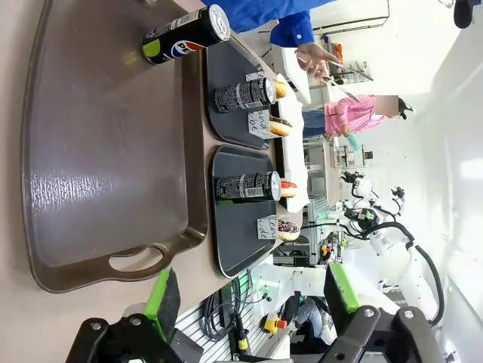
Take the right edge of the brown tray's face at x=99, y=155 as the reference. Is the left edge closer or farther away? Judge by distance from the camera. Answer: closer
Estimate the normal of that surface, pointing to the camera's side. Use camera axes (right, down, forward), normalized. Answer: x=0.90, y=-0.07, z=-0.43
